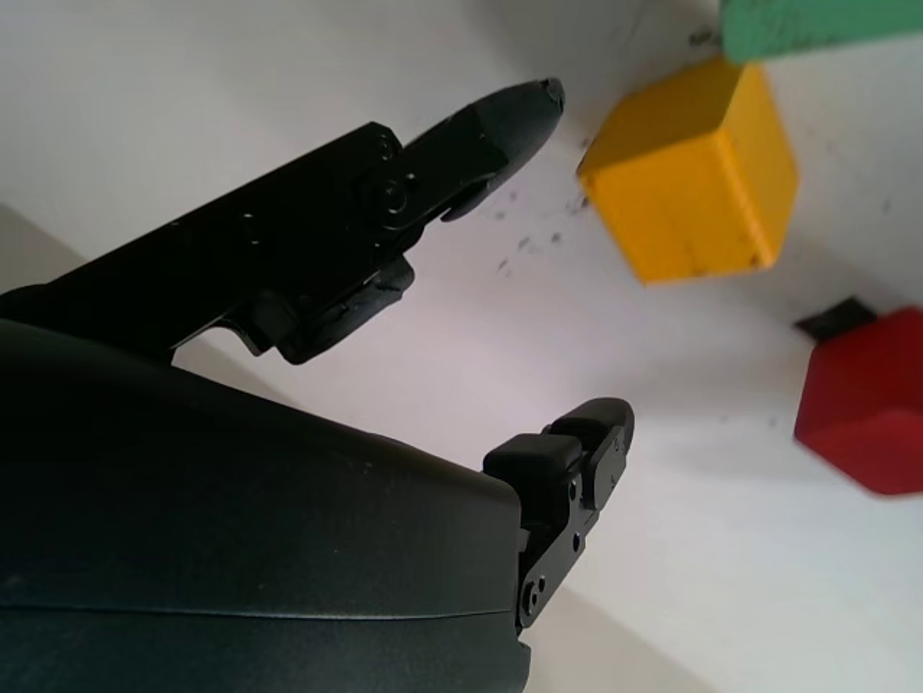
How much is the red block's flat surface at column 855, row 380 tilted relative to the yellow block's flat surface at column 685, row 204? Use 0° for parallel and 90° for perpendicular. 89 degrees
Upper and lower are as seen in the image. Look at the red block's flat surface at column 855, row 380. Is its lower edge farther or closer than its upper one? Closer
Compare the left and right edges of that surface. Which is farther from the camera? Left
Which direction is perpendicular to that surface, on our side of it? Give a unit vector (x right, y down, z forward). (-0.83, -0.55, -0.07)
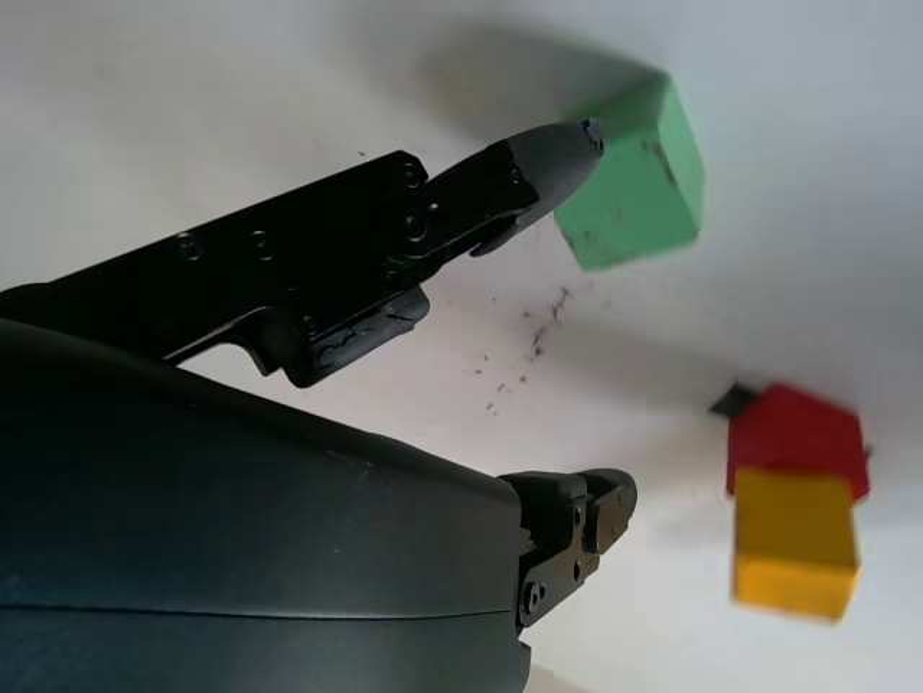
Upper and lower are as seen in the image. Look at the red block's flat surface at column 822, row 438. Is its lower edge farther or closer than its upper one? Closer
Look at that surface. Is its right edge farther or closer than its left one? Farther
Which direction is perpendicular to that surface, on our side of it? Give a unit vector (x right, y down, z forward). (0.18, -0.66, -0.73)
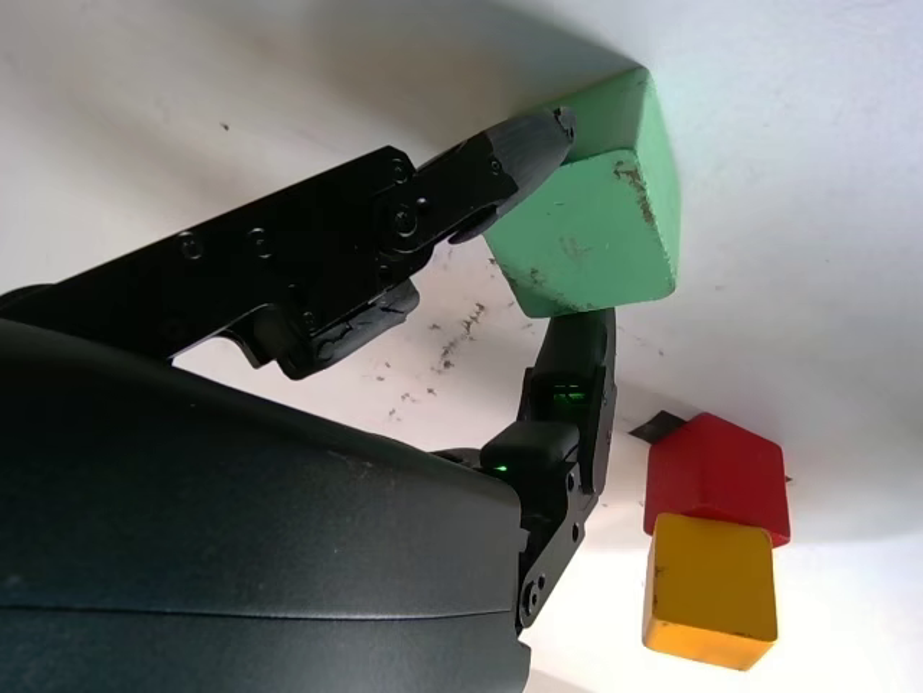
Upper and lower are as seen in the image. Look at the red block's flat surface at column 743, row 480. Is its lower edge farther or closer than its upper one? Closer
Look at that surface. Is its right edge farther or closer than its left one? Farther
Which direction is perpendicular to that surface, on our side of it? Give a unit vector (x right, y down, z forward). (0.29, -0.56, -0.77)
